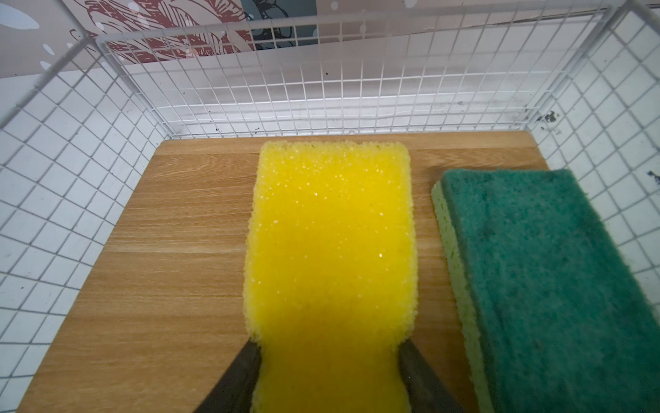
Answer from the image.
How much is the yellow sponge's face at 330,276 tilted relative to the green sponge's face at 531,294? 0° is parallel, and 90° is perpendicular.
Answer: 13 degrees
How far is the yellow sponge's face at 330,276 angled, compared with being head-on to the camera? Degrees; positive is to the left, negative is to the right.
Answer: 3
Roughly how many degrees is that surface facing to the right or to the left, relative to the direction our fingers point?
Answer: 5 degrees left
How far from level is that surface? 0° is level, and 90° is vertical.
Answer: 14 degrees
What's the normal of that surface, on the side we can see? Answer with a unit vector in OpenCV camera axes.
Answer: x=-0.05, y=-0.30, z=-0.95
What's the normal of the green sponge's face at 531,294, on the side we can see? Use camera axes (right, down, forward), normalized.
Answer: x=-0.06, y=-0.51, z=-0.86
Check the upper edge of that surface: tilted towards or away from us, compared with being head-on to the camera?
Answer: away
